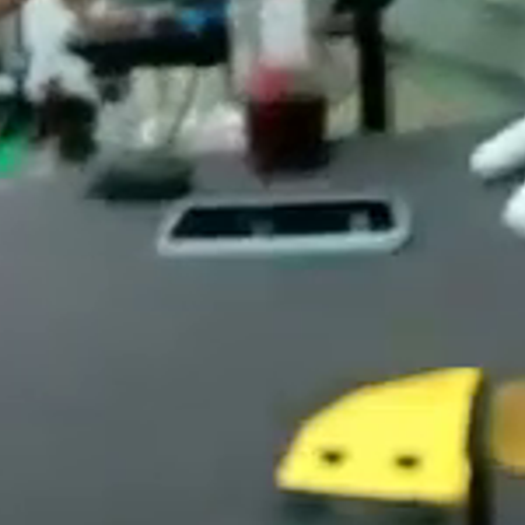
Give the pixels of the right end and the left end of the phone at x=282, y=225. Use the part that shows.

x=408, y=221 and x=157, y=225

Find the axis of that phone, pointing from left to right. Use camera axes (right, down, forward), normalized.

(0.97, -0.03, -0.23)

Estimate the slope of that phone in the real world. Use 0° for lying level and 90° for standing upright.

0 deg

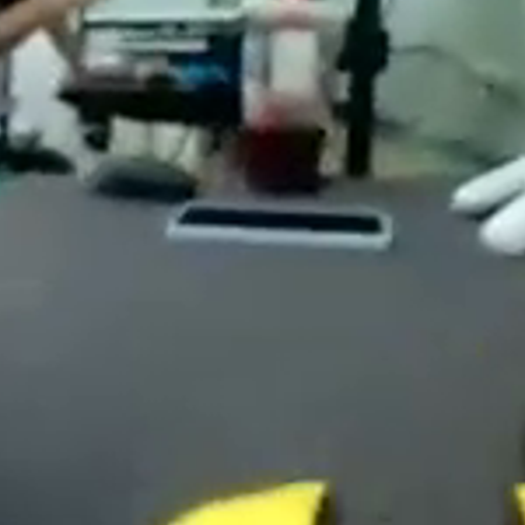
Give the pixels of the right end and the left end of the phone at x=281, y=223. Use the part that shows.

x=393, y=229 and x=169, y=217

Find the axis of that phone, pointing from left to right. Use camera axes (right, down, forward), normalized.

(0.99, 0.05, -0.12)

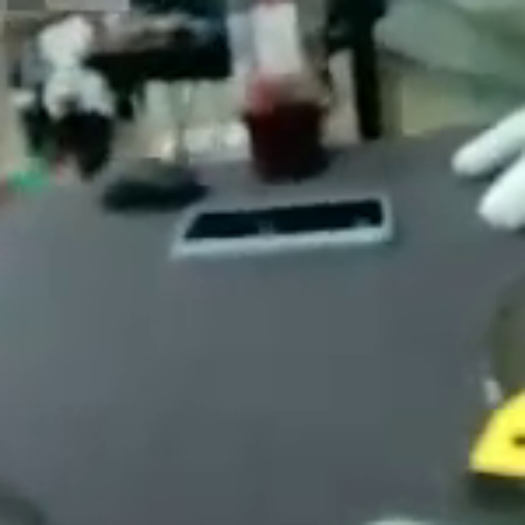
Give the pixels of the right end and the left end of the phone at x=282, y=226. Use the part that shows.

x=391, y=219 and x=173, y=230

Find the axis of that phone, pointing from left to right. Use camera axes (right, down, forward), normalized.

(0.96, -0.08, -0.27)

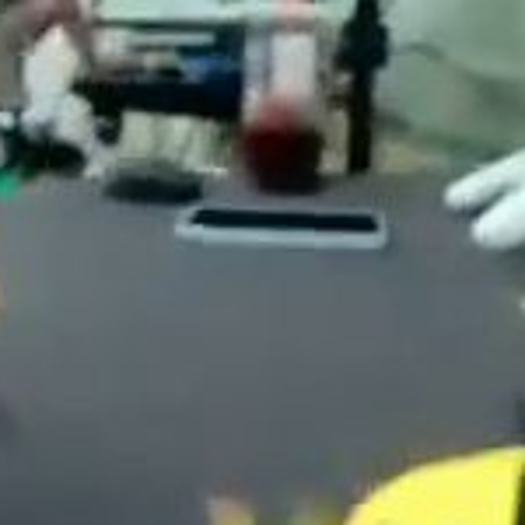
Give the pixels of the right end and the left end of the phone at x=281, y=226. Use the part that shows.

x=386, y=229 and x=176, y=221

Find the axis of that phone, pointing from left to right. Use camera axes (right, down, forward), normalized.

(1.00, 0.02, -0.09)

